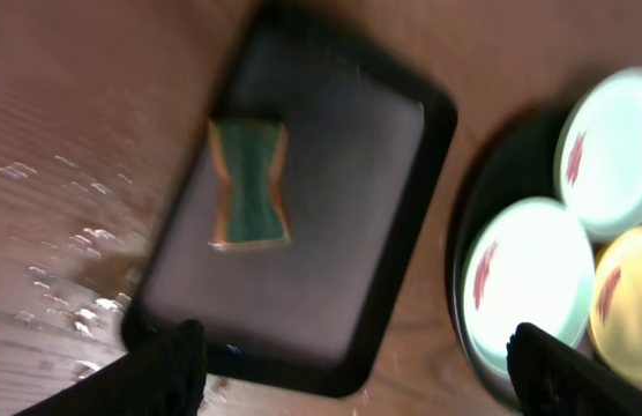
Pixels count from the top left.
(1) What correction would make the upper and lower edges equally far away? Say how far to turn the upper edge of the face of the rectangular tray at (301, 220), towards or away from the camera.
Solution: turn it away from the camera by 3 deg
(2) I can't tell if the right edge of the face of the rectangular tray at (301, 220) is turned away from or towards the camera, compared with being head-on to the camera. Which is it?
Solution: away from the camera
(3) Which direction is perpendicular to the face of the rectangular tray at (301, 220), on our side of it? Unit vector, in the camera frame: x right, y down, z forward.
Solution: (0.29, 0.02, -0.96)
